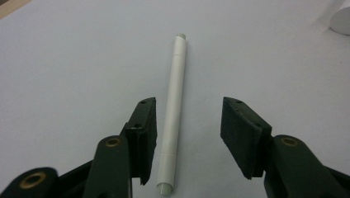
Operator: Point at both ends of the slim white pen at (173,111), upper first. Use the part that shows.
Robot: (181,34) and (165,194)
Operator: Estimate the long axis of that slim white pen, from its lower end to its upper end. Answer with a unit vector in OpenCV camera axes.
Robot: (0.09, -0.92, 0.38)
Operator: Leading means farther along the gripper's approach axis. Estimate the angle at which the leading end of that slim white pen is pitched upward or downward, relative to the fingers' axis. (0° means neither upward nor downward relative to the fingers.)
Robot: 50 degrees upward
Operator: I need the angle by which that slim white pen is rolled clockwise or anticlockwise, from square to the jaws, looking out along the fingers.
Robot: 7 degrees clockwise
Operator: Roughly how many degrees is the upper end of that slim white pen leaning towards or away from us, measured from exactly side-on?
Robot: 22 degrees away from us
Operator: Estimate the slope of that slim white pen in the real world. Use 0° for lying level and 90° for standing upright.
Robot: 0 degrees
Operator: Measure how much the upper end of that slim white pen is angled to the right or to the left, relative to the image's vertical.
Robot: 6 degrees to the right
